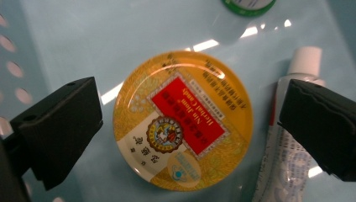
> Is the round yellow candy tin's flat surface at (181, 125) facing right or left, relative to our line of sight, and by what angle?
Right by 1 degree
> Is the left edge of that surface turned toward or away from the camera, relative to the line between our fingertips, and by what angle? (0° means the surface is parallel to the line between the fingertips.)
0 degrees
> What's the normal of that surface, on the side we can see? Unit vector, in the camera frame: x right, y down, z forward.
[0.00, -0.03, -1.00]
